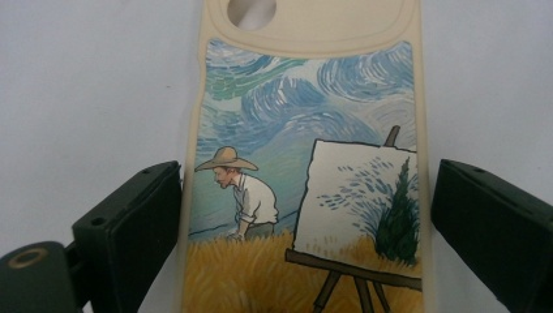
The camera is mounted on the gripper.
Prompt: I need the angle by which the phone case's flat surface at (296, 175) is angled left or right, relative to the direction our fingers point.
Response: 4 degrees left

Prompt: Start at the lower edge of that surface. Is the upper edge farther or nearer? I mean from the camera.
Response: farther

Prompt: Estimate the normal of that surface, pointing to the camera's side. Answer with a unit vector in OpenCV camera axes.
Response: [-0.06, -0.24, -0.97]

